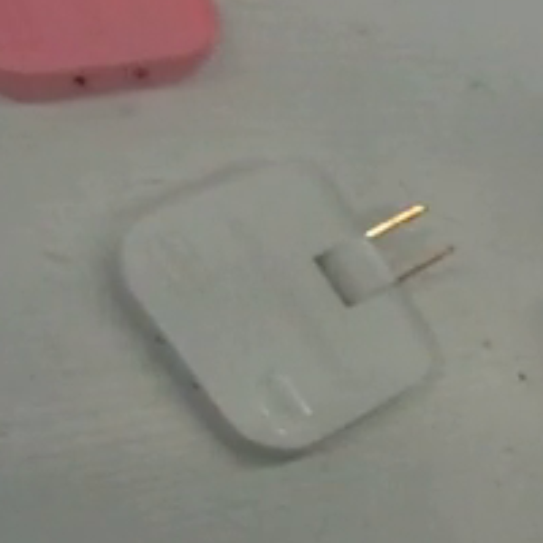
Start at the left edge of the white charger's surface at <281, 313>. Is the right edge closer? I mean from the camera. No
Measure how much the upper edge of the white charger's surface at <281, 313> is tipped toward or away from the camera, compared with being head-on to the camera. 14° away from the camera
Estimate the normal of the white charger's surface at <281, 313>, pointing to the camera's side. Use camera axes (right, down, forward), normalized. x=0.17, y=-0.27, z=-0.95
